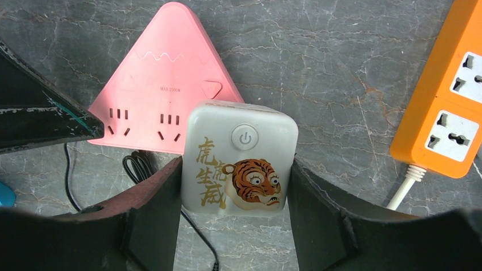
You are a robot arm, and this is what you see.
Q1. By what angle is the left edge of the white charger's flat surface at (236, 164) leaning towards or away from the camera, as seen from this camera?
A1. 3° towards the camera

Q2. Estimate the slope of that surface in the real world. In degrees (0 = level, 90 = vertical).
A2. 5°

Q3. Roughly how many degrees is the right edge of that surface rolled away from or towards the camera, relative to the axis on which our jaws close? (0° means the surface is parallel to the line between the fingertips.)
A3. 3° away from the camera

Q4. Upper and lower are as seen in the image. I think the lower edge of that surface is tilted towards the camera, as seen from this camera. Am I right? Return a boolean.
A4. False

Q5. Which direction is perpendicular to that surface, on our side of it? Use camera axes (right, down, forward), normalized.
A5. x=0.07, y=0.09, z=-0.99

